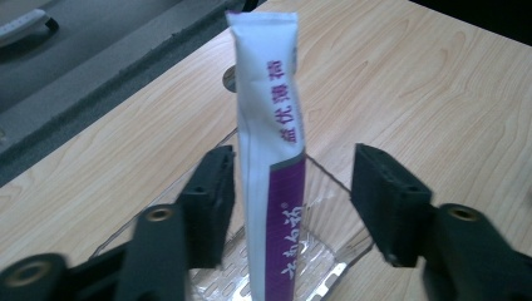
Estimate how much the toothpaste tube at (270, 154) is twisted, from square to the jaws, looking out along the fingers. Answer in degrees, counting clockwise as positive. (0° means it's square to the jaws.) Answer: -3
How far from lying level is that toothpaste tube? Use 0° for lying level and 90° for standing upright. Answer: 52°.
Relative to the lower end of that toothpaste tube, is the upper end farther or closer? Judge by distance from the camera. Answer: Closer.
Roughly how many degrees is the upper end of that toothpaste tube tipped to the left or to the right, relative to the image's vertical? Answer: 3° to the left.
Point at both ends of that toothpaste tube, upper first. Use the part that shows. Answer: (262, 10) and (278, 300)
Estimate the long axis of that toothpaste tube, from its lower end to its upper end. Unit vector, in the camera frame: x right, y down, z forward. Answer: [-0.06, -0.92, -0.38]
